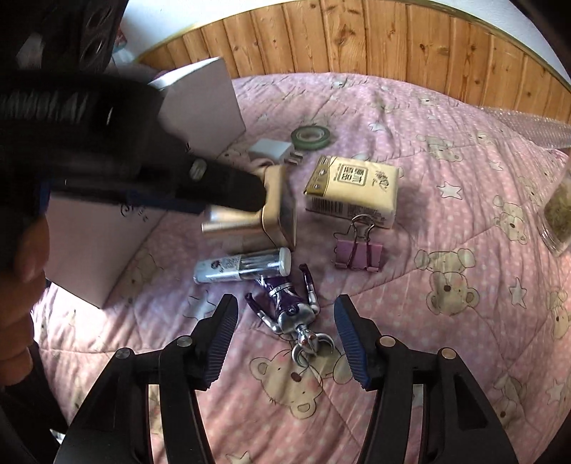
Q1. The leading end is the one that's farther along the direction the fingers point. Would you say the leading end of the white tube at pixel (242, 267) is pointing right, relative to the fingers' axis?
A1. Nope

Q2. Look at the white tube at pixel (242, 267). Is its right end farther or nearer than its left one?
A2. Nearer

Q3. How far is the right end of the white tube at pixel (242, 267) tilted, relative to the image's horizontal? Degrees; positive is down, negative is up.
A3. -9

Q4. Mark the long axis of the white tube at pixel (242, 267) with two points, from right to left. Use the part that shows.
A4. (291, 259) and (192, 275)

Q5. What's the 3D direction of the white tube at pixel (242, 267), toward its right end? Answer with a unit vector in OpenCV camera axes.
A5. [0.93, -0.20, -0.30]

